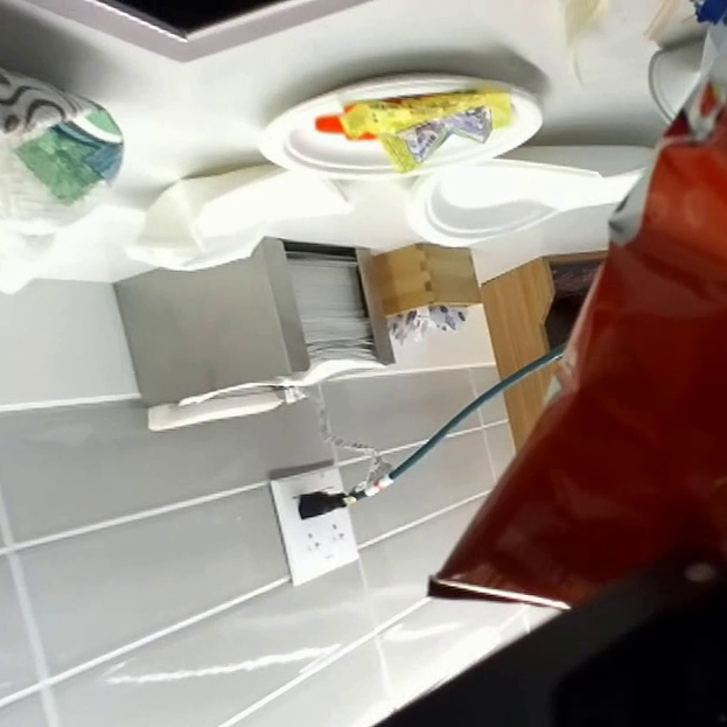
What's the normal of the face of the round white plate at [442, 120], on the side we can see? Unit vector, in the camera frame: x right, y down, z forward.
(0.22, 0.97, -0.12)
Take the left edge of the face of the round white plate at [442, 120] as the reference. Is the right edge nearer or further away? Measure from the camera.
further away
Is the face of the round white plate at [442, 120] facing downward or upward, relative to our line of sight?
down
